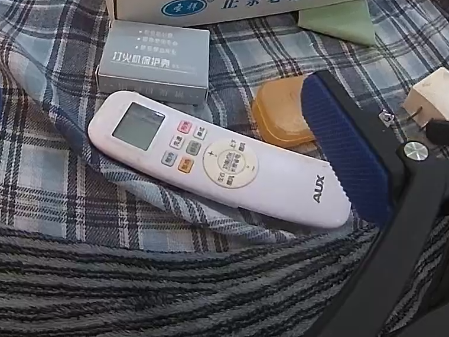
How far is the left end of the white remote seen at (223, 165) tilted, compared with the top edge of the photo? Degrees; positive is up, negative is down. 20
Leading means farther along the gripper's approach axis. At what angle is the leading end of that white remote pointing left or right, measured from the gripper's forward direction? 67° left
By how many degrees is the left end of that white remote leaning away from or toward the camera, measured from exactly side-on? 6° toward
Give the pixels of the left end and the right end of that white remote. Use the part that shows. (96, 109) and (353, 204)
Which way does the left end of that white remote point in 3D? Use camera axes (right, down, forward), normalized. x=-0.92, y=-0.38, z=-0.09
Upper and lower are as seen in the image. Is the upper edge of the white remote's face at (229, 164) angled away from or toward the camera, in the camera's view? Away
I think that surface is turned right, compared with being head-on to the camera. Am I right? Yep
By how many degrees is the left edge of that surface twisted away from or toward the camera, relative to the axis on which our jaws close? 6° toward
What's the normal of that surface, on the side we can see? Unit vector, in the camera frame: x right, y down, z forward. x=0.26, y=-0.41, z=-0.87
